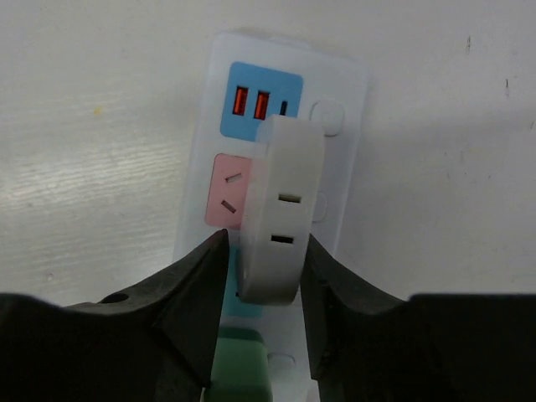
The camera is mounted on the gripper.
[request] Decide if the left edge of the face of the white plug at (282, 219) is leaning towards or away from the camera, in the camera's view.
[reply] Towards the camera
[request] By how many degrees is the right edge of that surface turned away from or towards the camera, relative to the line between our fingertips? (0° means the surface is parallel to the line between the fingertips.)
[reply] 9° away from the camera
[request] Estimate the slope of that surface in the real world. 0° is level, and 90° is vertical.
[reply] 6°
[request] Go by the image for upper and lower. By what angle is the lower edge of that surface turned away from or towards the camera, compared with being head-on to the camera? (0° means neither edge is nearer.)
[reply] 14° away from the camera
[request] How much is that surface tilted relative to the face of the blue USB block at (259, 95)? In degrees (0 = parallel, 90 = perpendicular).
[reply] 11°
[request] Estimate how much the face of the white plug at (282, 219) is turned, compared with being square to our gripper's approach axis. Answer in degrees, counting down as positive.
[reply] -39
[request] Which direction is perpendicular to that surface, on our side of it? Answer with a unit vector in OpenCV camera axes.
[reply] (0.12, 0.19, -0.97)
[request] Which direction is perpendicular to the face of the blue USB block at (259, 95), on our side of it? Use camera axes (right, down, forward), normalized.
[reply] (0.06, 0.01, -1.00)
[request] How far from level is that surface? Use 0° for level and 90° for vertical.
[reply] 6°
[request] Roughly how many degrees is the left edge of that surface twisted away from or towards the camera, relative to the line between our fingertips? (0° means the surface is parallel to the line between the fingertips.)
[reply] 5° towards the camera
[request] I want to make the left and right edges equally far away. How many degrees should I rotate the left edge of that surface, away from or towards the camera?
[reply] Turn it 2° away from the camera
